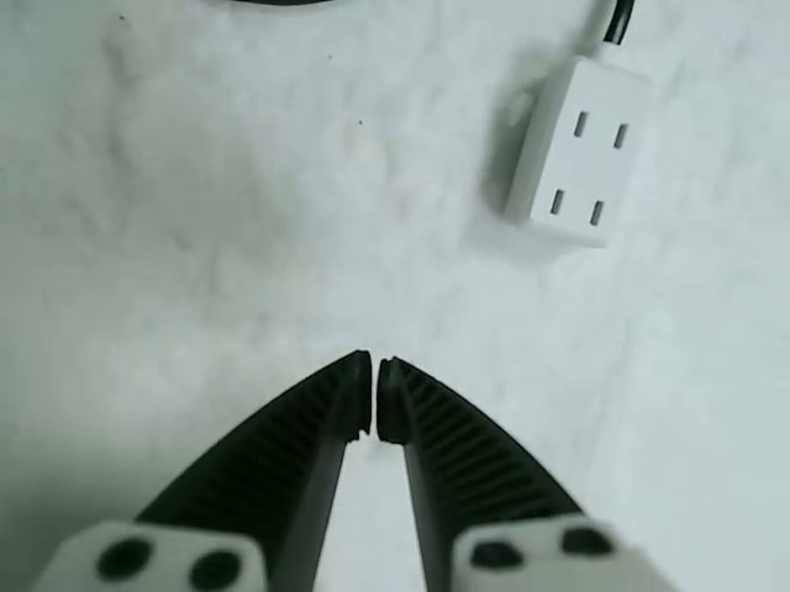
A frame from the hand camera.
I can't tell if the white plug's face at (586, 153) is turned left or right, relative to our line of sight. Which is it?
Right
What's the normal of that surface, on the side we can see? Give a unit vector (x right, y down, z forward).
(0.08, 0.14, -0.99)
